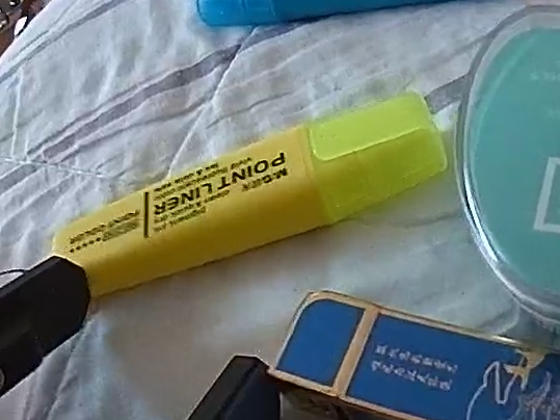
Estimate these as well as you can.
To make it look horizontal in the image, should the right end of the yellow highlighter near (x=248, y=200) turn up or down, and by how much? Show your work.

Ends: right (x=439, y=129); left (x=61, y=275)
Result: Turn it 21° down.

